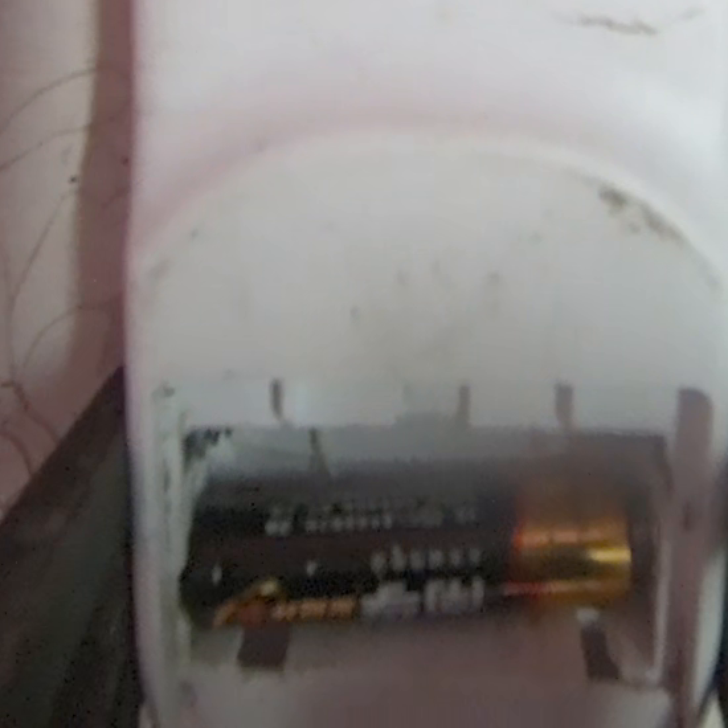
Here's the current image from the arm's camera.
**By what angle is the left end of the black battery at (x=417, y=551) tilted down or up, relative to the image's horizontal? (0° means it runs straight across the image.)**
2 deg down

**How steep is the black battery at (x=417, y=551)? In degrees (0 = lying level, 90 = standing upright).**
1 deg

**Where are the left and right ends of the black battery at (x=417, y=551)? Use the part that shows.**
(x=182, y=561) and (x=649, y=540)

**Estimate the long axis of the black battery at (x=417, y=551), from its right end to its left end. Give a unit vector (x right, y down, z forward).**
[-1.00, 0.01, 0.04]

